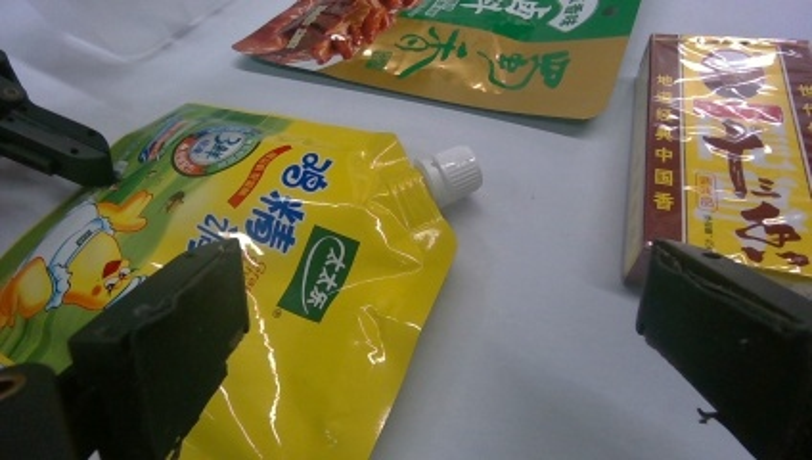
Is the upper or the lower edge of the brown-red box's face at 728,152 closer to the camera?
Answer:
the lower edge
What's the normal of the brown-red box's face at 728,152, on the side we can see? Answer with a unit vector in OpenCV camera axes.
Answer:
x=-0.15, y=-0.57, z=-0.80
